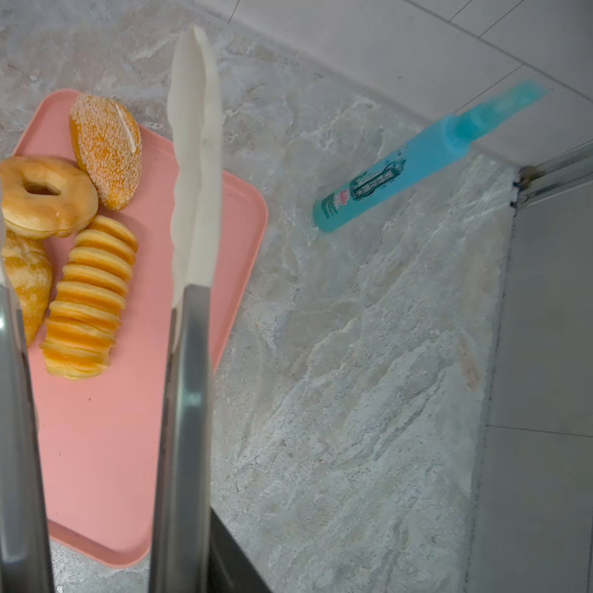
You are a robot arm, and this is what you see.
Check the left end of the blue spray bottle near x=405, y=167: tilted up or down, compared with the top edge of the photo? Down
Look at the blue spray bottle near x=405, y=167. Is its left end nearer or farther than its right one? Farther
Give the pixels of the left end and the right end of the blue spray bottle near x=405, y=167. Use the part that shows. x=315, y=224 and x=539, y=83
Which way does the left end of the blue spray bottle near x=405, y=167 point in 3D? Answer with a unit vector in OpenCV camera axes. (-0.63, 0.27, 0.73)
